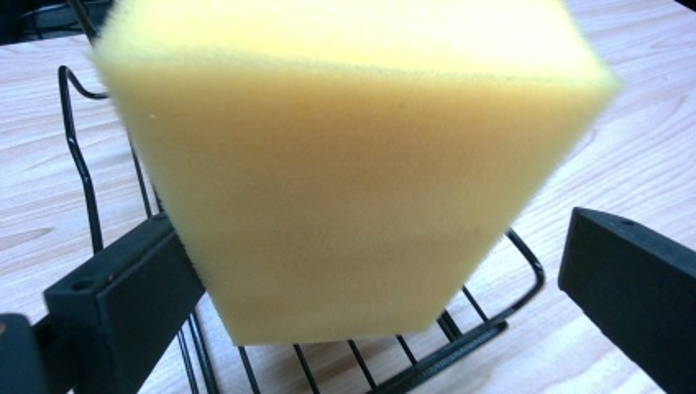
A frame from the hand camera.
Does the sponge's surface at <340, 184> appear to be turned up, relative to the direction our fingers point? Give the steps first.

Normal (right, down, forward): x=0.09, y=0.78, z=-0.62
Fingers: x=0.00, y=-0.30, z=0.95
Result: Nope

